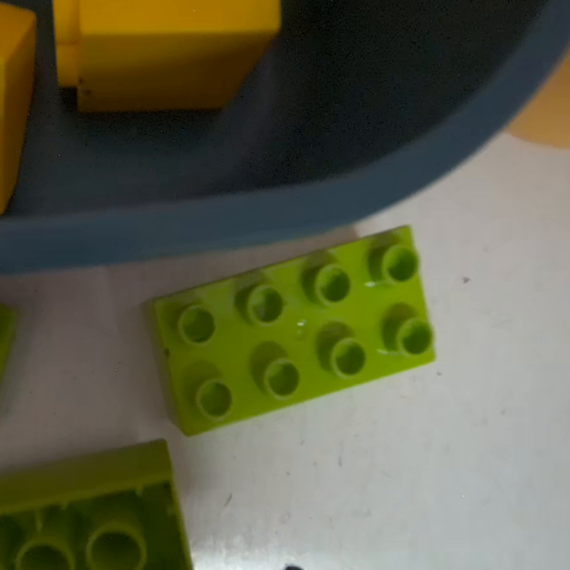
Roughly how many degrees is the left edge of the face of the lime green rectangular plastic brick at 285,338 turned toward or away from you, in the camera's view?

27 deg toward

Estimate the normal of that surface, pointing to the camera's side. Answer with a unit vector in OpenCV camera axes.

(0.45, -0.08, -0.89)

